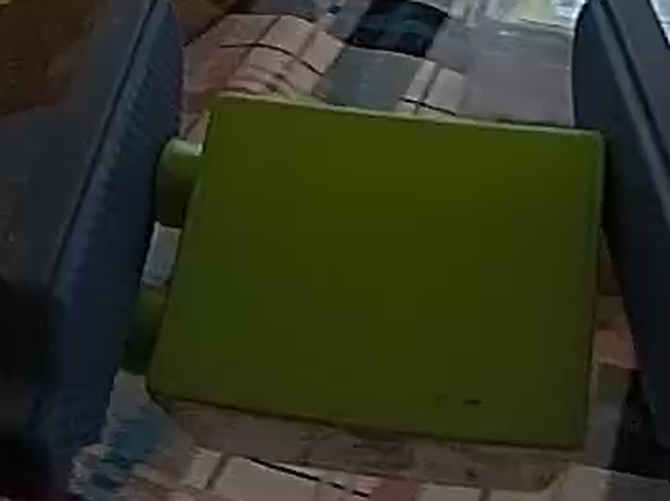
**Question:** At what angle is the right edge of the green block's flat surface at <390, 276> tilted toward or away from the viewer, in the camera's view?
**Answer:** 1 degree toward the viewer

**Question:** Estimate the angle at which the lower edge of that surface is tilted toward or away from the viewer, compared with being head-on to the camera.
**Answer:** 17 degrees toward the viewer

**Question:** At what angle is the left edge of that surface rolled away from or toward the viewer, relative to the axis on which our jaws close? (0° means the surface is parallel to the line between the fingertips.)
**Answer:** 2 degrees away from the viewer

